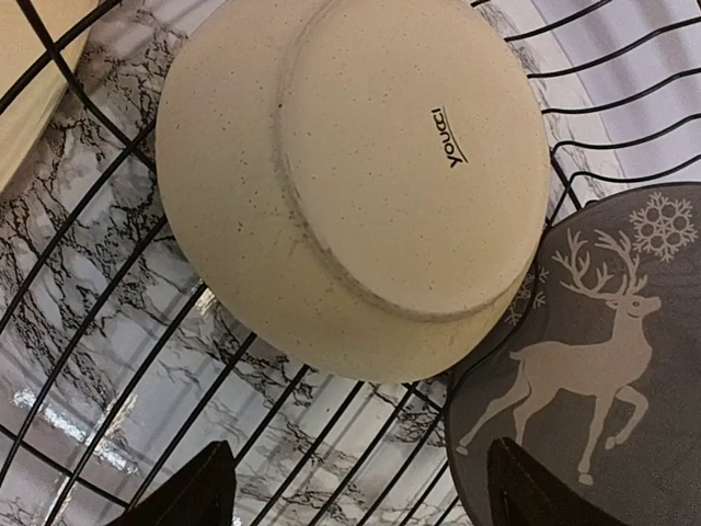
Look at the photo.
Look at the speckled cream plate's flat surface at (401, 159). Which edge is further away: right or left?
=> Right.
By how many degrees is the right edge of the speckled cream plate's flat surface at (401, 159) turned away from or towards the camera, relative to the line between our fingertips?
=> 30 degrees away.
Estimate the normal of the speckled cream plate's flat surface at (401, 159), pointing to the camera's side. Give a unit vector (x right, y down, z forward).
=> (0.47, 0.05, -0.88)
